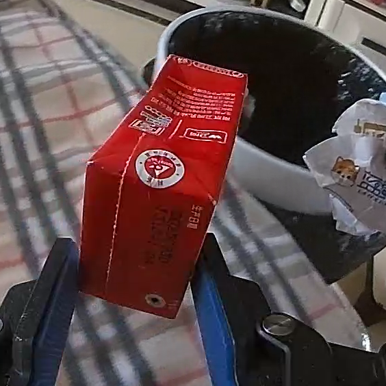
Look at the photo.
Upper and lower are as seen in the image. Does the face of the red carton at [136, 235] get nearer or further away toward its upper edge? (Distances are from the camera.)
nearer

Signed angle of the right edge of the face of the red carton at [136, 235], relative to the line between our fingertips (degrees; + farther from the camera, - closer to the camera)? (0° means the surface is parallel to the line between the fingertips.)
-14

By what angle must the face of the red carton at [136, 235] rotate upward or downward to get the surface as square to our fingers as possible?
turn it up by 14°

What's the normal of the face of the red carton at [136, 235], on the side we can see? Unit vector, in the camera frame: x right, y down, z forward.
x=-0.12, y=0.57, z=-0.81

